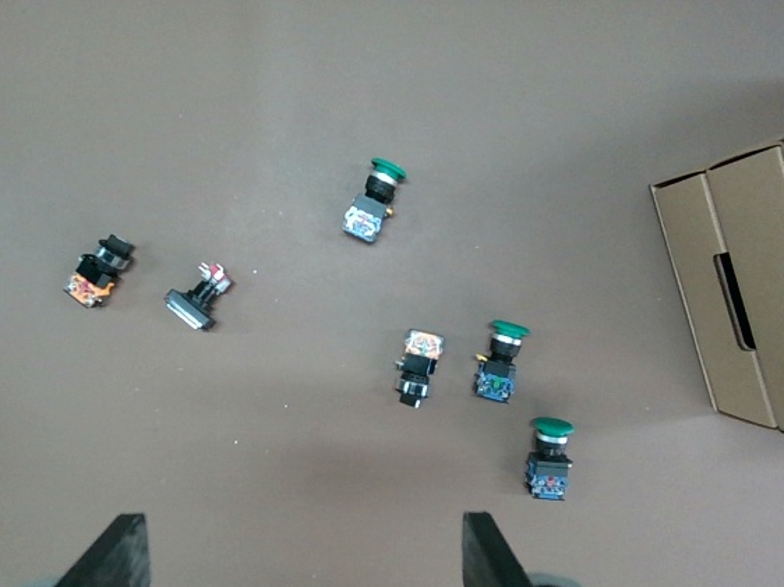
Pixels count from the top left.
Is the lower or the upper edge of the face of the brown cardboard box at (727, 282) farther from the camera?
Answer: Lower.
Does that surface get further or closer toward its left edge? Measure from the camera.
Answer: Further.
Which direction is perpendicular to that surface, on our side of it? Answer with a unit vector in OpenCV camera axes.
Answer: [-0.95, 0.30, -0.04]
